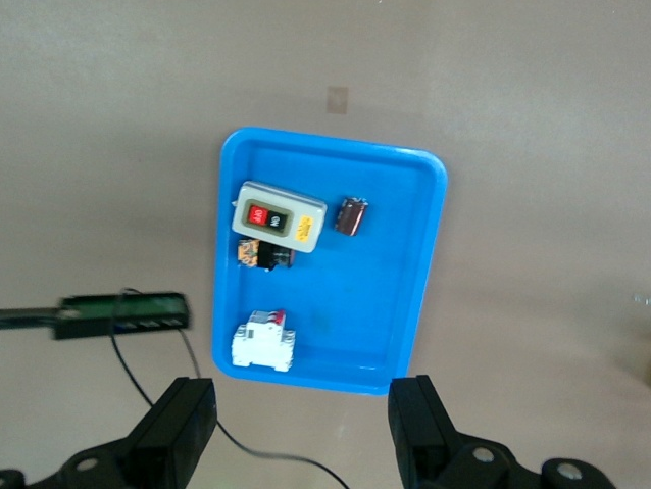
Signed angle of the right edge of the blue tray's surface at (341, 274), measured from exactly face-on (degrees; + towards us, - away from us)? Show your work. Normal (right, down, forward): [-0.04, 0.30, -0.95]
Result: 0
